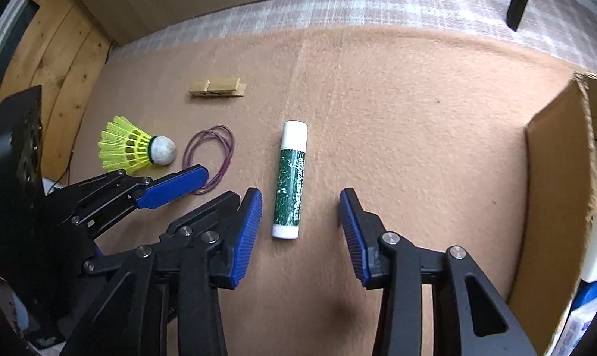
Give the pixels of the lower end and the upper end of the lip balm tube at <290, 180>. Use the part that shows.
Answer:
<284, 239> and <295, 120>
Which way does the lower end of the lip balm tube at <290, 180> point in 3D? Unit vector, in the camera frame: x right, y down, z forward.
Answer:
x=-0.09, y=0.99, z=-0.11
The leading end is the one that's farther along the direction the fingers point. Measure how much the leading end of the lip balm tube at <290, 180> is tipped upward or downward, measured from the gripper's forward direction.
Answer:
58 degrees up.
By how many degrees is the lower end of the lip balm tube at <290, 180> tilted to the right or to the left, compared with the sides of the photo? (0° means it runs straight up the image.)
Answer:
5 degrees left.
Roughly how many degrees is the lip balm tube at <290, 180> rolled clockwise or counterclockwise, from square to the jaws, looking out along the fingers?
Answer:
6 degrees CW.
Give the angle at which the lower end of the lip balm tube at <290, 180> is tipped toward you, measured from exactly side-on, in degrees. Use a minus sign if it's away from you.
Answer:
6
